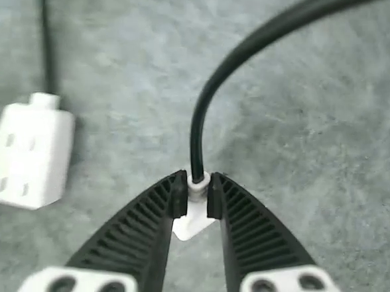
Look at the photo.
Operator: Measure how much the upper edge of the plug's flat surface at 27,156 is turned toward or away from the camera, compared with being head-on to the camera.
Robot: Toward by 5°.
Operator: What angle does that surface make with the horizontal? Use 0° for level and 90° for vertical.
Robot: 10°.
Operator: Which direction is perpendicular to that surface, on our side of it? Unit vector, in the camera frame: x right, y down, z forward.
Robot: [0.00, 0.06, -1.00]
